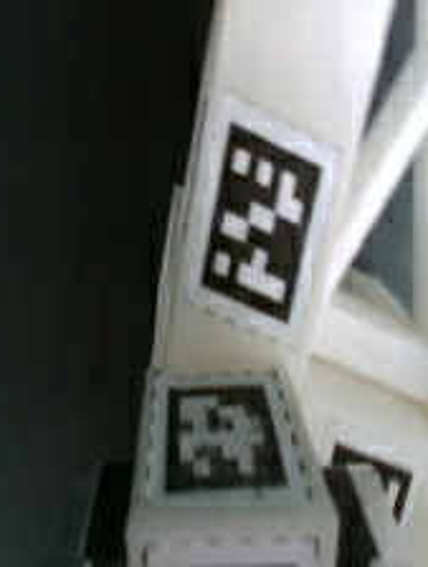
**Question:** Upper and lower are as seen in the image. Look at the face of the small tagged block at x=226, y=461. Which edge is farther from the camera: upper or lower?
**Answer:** The upper edge.

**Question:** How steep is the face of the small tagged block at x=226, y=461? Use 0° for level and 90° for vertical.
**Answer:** 89 deg.

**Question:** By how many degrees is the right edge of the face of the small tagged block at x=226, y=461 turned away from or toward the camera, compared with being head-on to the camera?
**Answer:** Away from the camera by 2 deg.

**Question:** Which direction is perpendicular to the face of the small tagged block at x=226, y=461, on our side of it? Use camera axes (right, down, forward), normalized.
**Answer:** [0.00, -0.94, -0.34]

